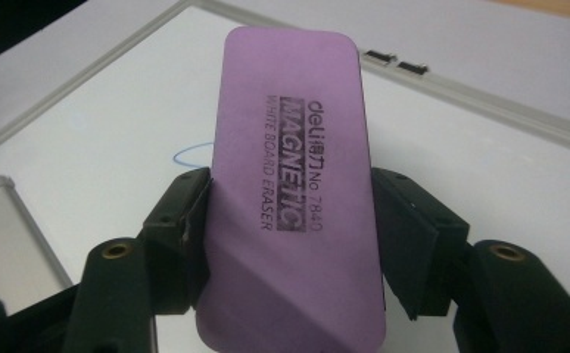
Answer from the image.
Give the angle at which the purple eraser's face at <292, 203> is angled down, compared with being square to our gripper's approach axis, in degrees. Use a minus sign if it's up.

-37

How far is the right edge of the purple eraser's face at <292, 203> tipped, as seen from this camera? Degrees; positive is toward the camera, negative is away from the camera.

-6

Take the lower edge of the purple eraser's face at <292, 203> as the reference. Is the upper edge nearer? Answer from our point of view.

no

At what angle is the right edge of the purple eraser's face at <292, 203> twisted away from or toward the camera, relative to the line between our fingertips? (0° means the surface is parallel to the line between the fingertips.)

1 deg toward

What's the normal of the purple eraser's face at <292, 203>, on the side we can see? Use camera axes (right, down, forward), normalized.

[0.07, -0.32, -0.94]

